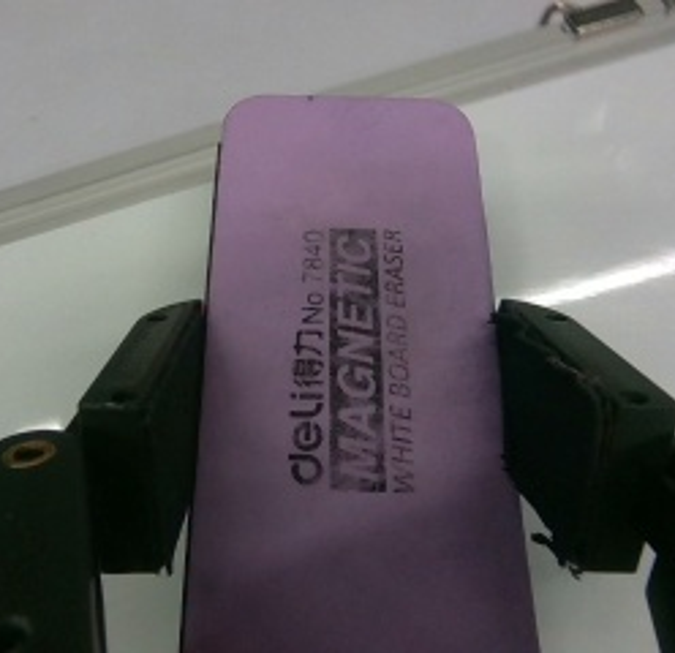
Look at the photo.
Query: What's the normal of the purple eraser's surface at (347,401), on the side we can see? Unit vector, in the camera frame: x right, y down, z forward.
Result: [0.08, -0.37, -0.92]
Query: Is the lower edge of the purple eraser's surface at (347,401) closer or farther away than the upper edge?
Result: Closer
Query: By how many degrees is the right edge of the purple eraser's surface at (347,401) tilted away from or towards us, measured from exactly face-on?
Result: Away from us by 6°
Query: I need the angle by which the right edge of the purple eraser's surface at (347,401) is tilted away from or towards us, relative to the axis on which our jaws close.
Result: Away from us by 1°
